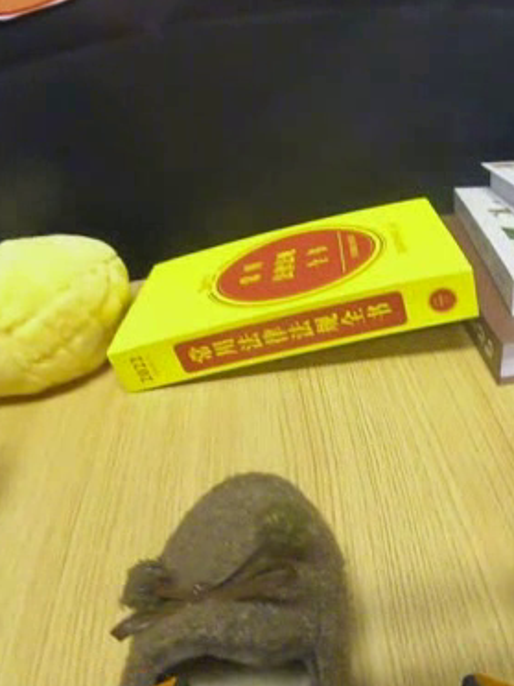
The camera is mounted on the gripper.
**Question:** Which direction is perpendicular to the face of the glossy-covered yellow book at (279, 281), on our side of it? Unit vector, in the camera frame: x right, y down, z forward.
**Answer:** [-0.32, -0.81, -0.50]

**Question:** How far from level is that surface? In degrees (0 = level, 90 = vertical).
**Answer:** 7 degrees

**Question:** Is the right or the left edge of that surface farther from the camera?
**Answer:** Left

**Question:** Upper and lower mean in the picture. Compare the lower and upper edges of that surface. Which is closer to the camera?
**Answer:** Lower

